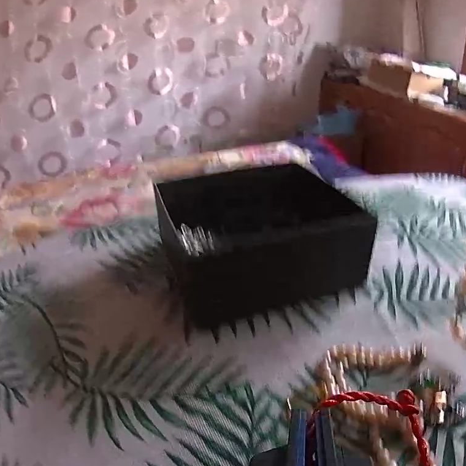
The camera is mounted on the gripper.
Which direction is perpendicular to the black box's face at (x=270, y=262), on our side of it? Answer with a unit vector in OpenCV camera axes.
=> (0.32, 0.44, -0.84)
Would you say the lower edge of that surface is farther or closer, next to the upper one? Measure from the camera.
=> farther
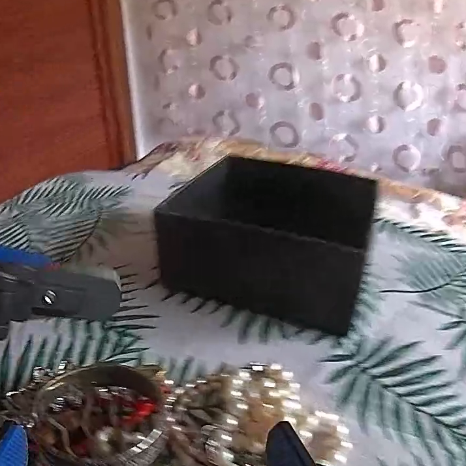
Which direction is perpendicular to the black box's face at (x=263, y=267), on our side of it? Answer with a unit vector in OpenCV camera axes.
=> (-0.37, 0.43, -0.83)
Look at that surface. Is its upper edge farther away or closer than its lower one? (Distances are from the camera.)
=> closer
